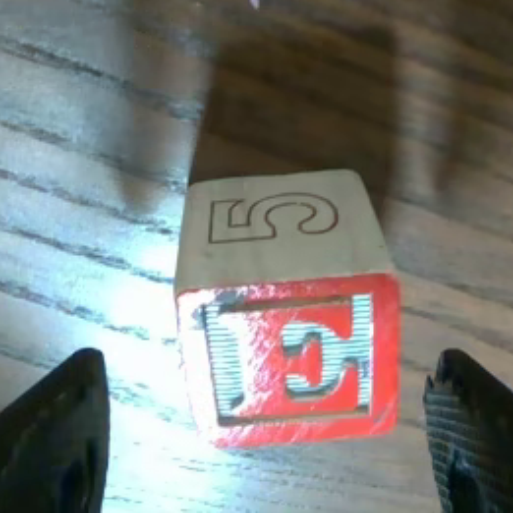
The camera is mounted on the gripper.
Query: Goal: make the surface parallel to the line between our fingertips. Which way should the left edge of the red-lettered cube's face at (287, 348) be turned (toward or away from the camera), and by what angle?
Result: Turn it away from the camera by 2 deg.
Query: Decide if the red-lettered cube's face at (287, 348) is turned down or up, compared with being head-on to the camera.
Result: Down.
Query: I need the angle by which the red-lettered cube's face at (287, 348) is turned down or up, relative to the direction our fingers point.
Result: Up by 1 deg.
